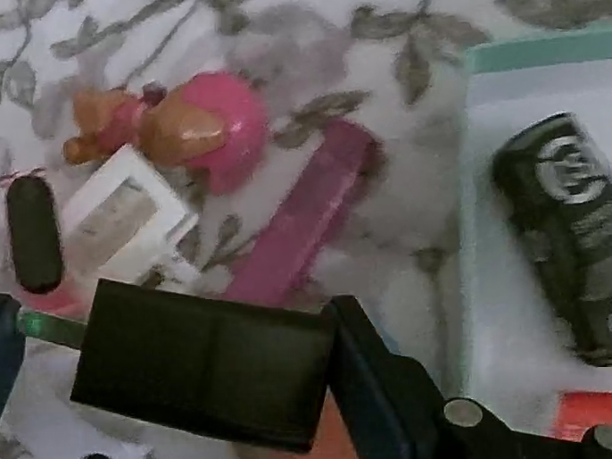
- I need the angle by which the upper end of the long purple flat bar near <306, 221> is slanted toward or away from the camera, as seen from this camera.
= Away from the camera by 6 degrees.
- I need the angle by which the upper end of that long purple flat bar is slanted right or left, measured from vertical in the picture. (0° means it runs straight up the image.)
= Right by 35 degrees.
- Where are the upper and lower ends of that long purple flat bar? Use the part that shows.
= <366, 130> and <241, 311>
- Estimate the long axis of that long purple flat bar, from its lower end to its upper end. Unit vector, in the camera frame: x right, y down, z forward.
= x=0.57, y=-0.82, z=0.09
